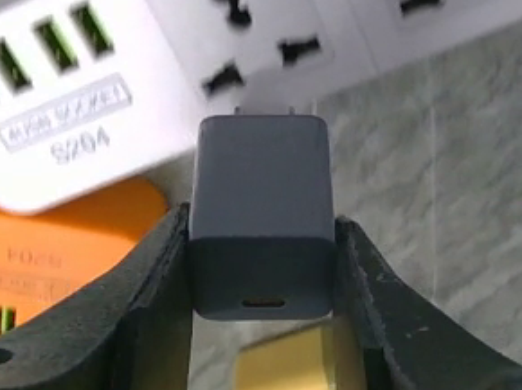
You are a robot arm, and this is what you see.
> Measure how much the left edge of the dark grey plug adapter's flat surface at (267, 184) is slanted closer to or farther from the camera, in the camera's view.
1 deg farther
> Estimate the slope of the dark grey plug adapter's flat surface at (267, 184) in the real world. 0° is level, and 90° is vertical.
70 deg
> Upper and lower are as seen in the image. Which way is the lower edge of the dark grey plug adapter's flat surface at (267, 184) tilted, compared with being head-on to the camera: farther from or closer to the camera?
closer
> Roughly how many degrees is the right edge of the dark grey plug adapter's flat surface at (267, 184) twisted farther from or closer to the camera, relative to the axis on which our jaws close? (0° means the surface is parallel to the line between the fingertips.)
1 deg farther
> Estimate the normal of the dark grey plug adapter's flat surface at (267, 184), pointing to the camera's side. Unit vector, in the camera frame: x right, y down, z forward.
[-0.02, -0.64, -0.77]
